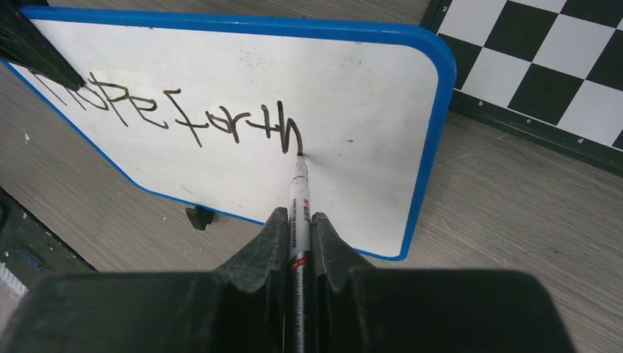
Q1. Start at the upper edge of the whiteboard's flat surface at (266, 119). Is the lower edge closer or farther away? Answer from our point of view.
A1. farther away

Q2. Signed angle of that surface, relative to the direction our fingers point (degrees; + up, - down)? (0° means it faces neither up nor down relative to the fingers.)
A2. -7

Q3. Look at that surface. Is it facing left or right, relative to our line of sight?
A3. left

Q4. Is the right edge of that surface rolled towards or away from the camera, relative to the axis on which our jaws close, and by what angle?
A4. 19 deg towards the camera

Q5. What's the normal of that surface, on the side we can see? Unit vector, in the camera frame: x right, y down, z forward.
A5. [-0.32, 0.78, -0.53]

